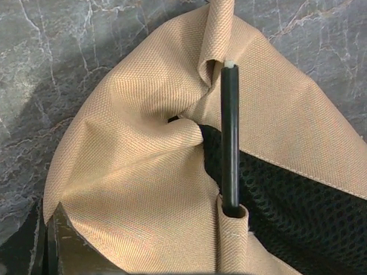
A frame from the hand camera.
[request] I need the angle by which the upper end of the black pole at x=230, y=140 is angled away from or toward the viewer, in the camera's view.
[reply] Toward the viewer by 18 degrees.
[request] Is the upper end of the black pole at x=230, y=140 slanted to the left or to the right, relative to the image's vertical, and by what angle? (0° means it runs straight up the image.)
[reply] 0 degrees.
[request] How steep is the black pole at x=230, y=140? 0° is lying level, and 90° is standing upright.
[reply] 7 degrees.
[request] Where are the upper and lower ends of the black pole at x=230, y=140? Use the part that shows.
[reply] x=230, y=61 and x=230, y=217
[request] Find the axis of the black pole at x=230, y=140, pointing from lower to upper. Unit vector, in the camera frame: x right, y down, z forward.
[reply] x=-0.06, y=-0.96, z=-0.28
